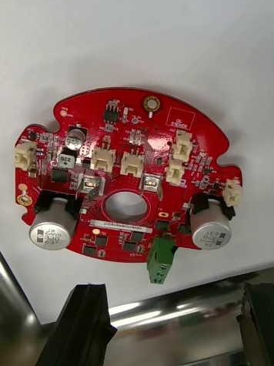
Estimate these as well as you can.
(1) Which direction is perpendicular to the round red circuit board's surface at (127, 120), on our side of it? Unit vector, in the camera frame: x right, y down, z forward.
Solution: x=-0.04, y=0.62, z=-0.79
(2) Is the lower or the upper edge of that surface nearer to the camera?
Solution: the upper edge
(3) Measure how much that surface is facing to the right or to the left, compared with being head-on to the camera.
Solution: to the left by 5°
